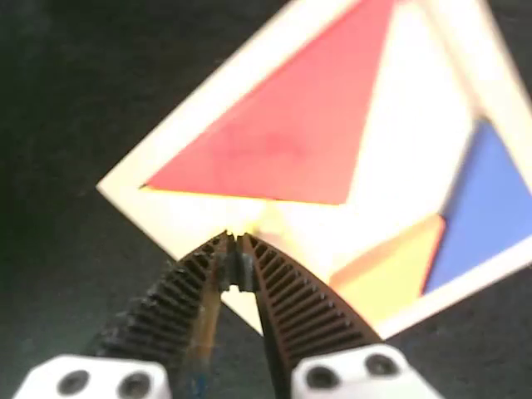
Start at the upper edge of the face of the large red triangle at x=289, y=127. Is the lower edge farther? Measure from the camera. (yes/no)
yes
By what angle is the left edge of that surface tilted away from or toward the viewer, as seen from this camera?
toward by 4 degrees
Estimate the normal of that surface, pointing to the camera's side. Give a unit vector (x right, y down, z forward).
[0.01, 0.45, -0.89]
